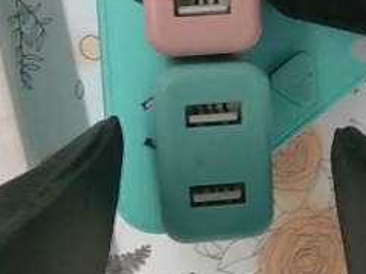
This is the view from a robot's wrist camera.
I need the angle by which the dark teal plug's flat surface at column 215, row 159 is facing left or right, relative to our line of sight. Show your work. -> Normal (right, down, forward): x=0.03, y=0.26, z=-0.97
Result: 5 deg right.
